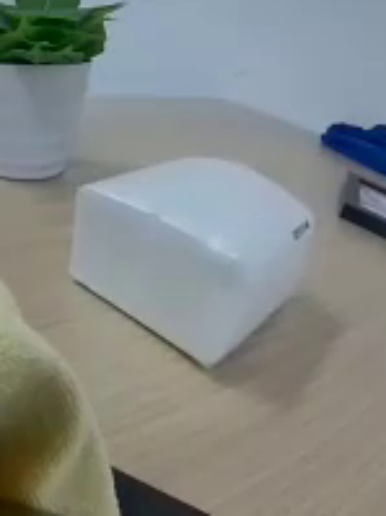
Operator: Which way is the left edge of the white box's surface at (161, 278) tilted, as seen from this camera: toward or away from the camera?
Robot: Away
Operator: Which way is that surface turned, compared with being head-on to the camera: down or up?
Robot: Down
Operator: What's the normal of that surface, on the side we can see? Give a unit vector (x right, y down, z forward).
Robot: x=-0.47, y=0.26, z=-0.85
